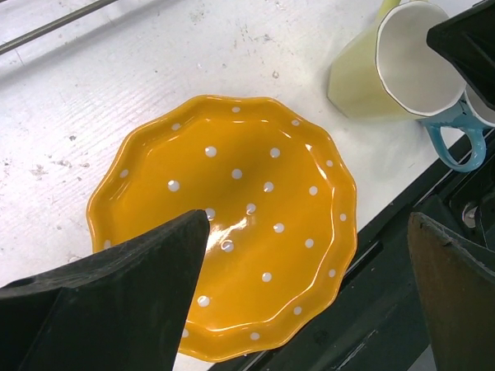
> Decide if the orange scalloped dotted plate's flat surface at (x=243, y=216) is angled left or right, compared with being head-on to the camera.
right
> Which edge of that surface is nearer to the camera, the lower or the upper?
the upper edge
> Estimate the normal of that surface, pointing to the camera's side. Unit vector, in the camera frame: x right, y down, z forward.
(0.21, 0.09, -0.97)
